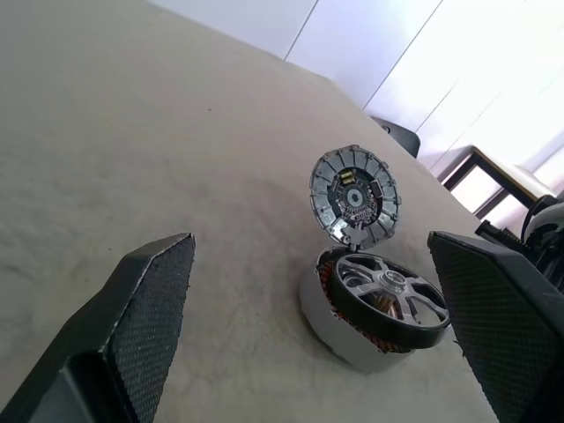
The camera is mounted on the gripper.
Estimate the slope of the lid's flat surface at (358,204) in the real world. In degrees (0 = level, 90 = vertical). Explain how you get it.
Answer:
Normal (right, down, forward): (0.28, -0.10, -0.96)
Up: (0.51, -0.69, -0.52)
Result: 45 degrees
